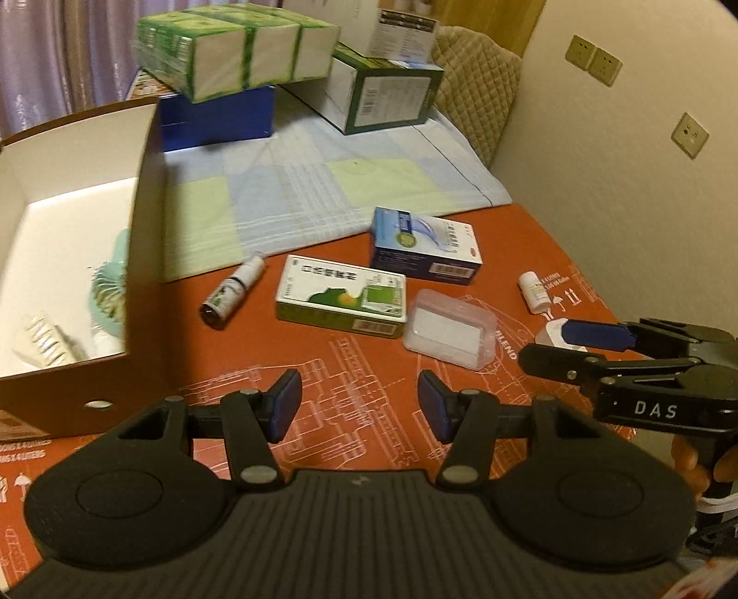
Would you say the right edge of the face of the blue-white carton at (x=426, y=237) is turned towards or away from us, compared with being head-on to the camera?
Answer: Away
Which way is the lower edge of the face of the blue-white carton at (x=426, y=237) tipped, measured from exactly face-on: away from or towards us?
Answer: Towards
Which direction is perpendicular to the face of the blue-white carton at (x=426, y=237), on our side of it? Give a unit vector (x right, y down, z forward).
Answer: [0.20, -0.57, -0.80]
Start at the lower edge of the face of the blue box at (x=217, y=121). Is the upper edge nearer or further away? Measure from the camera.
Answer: Nearer
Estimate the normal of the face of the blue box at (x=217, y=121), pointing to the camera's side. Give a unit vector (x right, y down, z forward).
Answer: [0.40, 0.80, -0.45]
